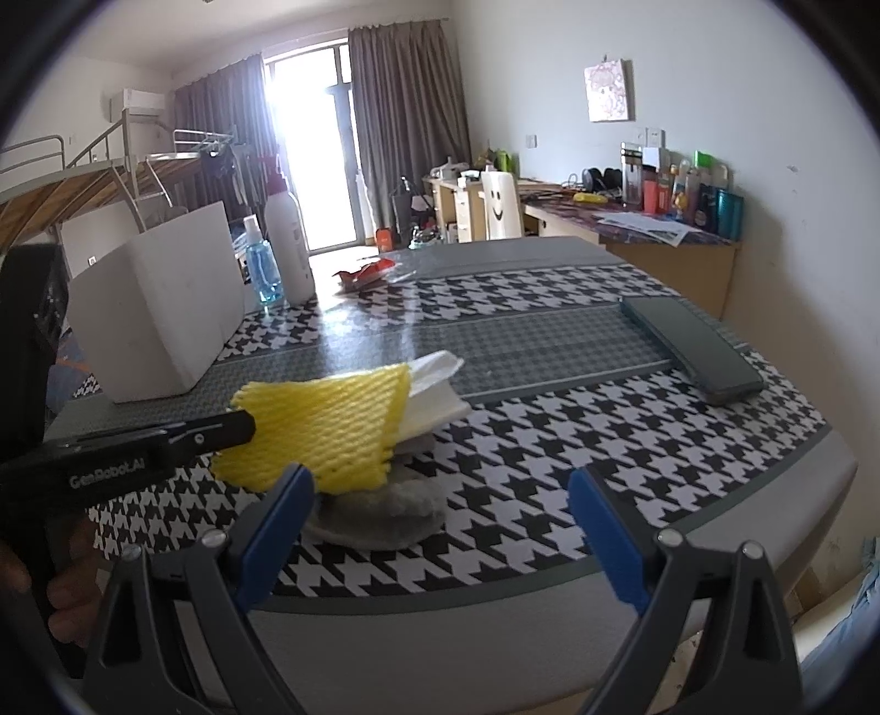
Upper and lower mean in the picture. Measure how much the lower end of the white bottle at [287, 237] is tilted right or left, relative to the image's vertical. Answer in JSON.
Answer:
{"direction": "right", "degrees": 12}
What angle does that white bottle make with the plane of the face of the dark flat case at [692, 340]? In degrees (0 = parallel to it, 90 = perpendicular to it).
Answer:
82 degrees.
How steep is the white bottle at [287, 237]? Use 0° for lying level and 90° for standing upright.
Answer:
82 degrees.
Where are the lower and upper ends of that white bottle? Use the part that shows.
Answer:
[303, 305] and [275, 169]
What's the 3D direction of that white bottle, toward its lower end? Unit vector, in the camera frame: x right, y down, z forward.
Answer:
x=0.13, y=0.90, z=0.42
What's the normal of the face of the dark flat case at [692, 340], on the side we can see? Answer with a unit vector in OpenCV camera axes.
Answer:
x=-0.09, y=-0.83, z=-0.55
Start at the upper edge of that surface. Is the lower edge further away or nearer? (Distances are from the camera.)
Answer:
Nearer.
